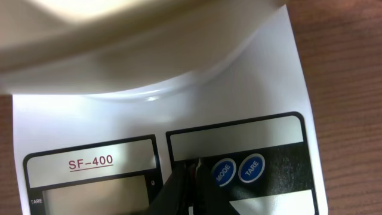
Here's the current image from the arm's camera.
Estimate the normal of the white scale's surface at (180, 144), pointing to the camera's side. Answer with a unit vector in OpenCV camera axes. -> x=-0.03, y=-0.05, z=-1.00
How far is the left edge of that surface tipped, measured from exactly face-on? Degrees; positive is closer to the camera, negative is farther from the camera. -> -5
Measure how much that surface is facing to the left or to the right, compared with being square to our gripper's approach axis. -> 1 deg to the left
